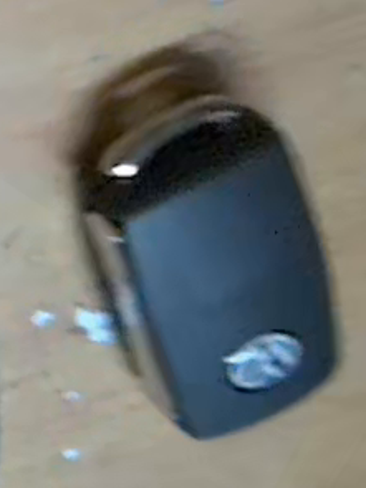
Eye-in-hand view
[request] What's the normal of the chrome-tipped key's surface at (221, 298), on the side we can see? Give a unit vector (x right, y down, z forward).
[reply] (0.54, 0.57, -0.62)
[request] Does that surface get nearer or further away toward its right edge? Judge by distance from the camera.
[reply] further away
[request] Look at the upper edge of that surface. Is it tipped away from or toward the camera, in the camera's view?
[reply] toward the camera
